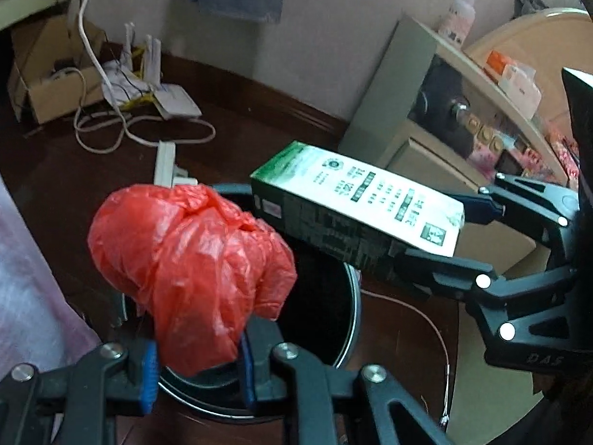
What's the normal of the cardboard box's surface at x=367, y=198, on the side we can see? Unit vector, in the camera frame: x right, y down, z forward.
(0.02, -0.70, -0.71)
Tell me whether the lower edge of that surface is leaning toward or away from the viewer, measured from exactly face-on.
toward the viewer
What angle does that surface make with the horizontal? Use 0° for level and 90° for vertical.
24 degrees
